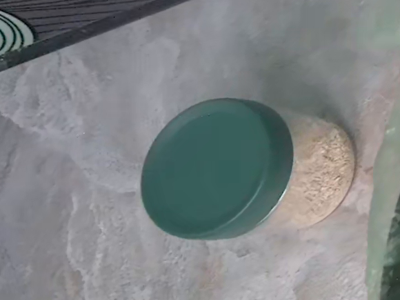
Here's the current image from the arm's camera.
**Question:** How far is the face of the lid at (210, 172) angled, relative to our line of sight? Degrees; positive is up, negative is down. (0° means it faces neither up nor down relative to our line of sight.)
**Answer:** 3

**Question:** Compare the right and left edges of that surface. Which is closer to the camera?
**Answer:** Right

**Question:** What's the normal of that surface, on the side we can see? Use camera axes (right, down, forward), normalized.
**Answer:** [-0.63, -0.08, -0.77]

